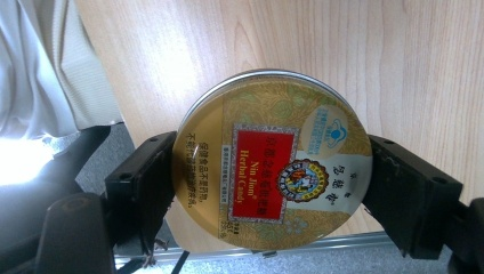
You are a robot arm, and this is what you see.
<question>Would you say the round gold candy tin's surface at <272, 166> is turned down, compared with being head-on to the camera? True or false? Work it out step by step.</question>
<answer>Normal (right, down, forward): (-0.03, 0.36, -0.93)
Result: True</answer>
